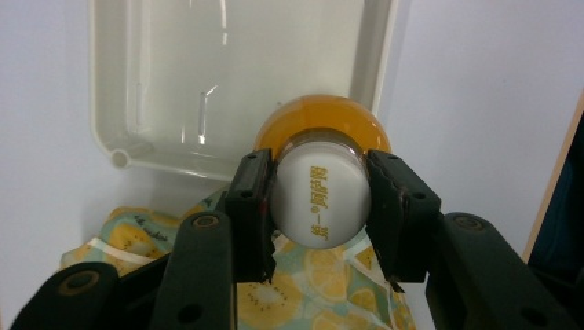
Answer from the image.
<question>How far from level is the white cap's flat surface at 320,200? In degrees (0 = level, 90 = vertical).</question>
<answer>2 degrees</answer>
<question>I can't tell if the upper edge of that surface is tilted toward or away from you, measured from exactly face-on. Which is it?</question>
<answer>Toward me</answer>
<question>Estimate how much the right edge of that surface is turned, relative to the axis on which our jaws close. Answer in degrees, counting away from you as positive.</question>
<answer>-4</answer>
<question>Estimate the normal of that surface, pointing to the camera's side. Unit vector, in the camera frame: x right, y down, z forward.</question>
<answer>x=-0.08, y=0.22, z=-0.97</answer>
